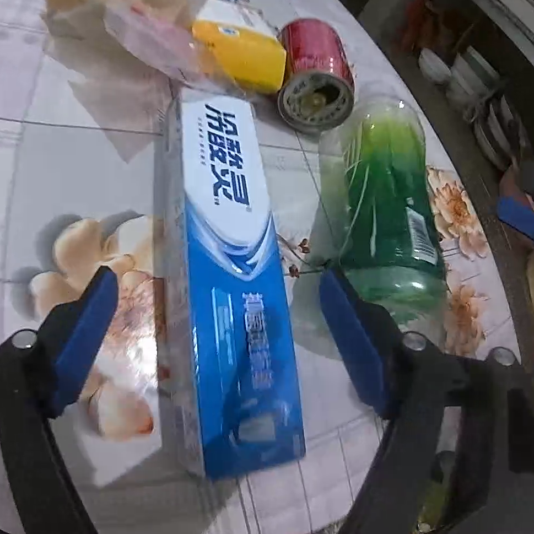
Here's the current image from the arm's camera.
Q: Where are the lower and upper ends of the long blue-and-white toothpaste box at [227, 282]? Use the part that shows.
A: [245, 476] and [208, 85]
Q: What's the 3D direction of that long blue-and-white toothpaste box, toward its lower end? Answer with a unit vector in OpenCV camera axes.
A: [0.14, 0.94, -0.31]
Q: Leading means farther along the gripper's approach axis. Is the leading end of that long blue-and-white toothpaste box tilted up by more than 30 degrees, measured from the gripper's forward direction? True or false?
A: True
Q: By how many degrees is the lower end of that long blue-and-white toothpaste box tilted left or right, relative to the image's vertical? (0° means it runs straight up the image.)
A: Right by 5 degrees
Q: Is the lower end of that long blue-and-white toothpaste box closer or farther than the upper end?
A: Closer
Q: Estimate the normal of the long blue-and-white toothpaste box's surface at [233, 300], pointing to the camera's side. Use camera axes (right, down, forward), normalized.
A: [0.47, -0.35, -0.81]
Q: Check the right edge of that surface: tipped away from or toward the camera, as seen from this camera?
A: Away
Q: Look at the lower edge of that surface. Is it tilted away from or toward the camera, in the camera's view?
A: Toward
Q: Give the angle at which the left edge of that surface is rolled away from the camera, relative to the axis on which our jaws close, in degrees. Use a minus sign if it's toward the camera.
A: -19
